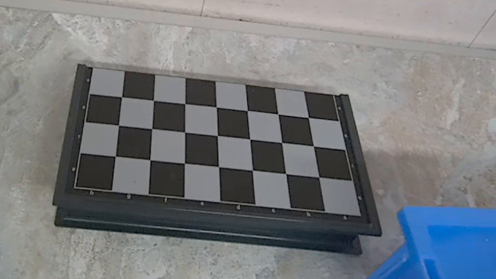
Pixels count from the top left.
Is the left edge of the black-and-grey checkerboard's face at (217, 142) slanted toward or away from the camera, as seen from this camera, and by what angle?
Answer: toward by 12 degrees
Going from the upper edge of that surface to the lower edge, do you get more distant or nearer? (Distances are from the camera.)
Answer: nearer
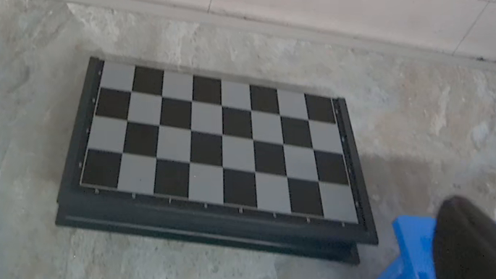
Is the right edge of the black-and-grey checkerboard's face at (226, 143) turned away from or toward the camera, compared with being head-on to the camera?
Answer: away
